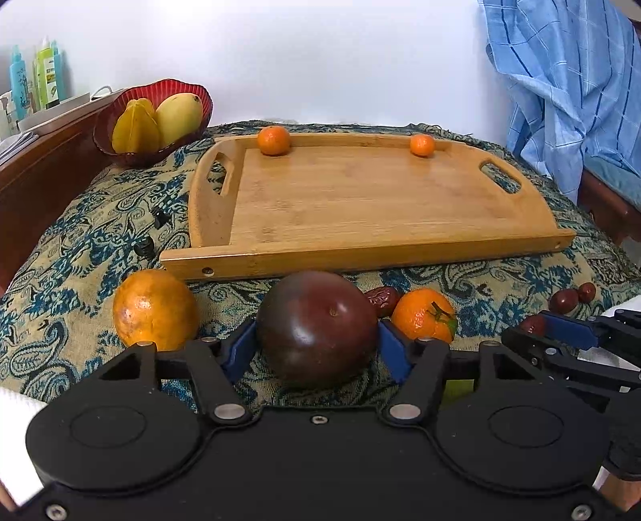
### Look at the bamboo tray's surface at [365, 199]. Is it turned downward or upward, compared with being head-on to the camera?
upward

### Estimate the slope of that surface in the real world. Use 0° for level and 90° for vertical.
3 deg

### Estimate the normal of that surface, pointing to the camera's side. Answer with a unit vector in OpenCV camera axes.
x=0.04, y=-0.75, z=-0.66

